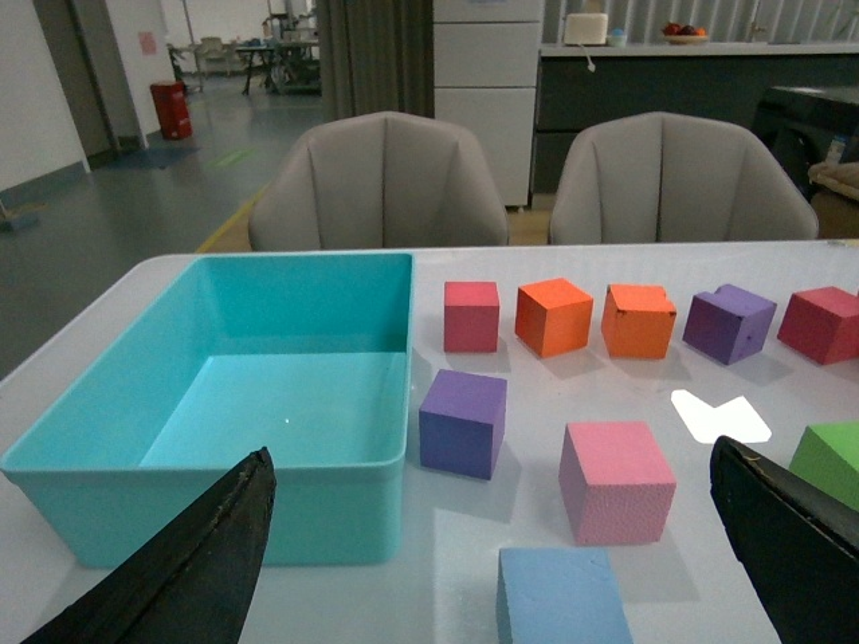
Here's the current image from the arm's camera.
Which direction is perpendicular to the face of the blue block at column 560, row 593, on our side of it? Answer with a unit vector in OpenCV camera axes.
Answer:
(-0.01, -0.87, -0.50)
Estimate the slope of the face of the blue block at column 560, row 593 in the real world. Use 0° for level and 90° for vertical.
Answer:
1°.
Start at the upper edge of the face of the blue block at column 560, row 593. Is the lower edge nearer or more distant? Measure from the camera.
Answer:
Nearer.
